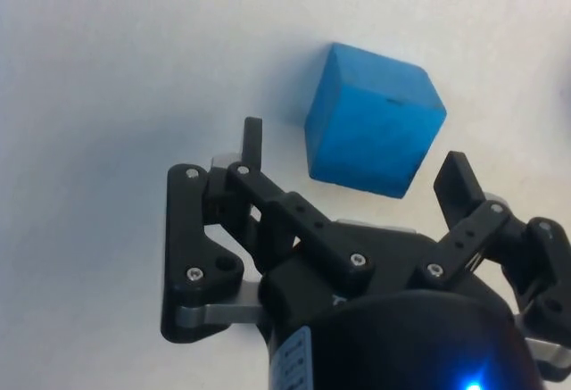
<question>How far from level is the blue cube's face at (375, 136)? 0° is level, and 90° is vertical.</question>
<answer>0 deg</answer>
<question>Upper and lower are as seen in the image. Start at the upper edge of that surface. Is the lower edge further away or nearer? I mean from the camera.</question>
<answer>further away</answer>
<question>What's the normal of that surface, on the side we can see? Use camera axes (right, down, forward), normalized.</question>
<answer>(0.01, 0.58, -0.82)</answer>
